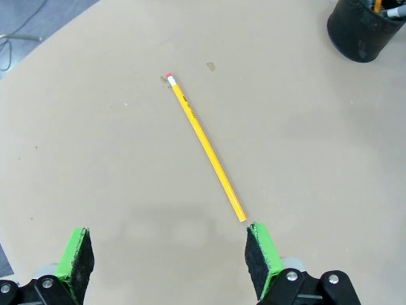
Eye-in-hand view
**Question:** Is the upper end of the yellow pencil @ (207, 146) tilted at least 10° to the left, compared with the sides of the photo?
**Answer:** Yep.

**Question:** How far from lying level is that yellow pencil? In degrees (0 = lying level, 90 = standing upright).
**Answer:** 1°.

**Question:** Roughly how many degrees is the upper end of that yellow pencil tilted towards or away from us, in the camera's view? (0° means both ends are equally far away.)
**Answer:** Away by 10°.

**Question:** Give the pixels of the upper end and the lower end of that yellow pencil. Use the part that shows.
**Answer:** (168, 74) and (243, 220)

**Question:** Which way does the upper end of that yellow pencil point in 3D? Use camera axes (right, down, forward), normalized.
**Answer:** [-0.45, -0.88, 0.15]

